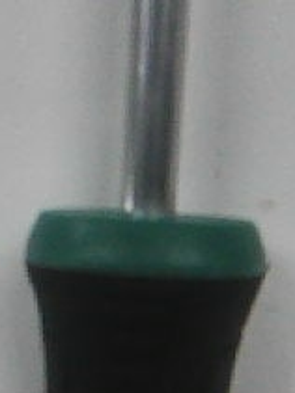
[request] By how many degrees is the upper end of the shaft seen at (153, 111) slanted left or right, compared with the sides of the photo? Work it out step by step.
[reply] Ends: upper (158, 0); lower (149, 213)
Result: right by 2 degrees
